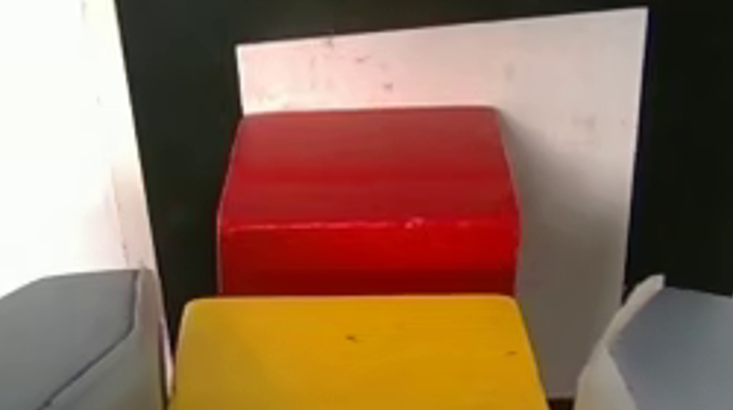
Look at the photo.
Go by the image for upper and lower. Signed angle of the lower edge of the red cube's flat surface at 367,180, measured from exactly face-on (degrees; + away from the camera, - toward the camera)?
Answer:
-65
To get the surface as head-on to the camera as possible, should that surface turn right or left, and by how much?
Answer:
0 degrees
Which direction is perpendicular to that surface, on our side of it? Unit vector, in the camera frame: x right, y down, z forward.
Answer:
(0.00, -0.89, -0.45)
